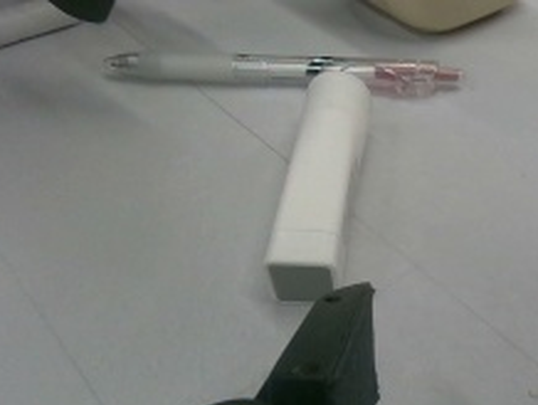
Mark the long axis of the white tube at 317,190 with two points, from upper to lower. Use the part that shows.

345,73 and 292,302

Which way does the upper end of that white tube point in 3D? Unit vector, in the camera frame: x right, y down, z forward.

x=0.22, y=-0.71, z=0.67

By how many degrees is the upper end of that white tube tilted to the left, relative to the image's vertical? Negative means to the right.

-13

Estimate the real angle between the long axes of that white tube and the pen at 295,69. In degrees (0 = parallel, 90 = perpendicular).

86 deg

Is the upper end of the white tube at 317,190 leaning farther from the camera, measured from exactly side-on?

Yes

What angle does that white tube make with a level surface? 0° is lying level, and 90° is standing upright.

2 deg

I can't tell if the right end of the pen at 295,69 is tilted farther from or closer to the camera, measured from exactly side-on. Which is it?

Closer to the camera

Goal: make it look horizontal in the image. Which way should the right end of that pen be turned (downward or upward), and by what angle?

Turn it upward by 2 deg

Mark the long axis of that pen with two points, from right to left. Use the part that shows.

460,74 and 105,64

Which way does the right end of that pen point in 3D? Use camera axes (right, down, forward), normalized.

x=0.97, y=-0.01, z=-0.24

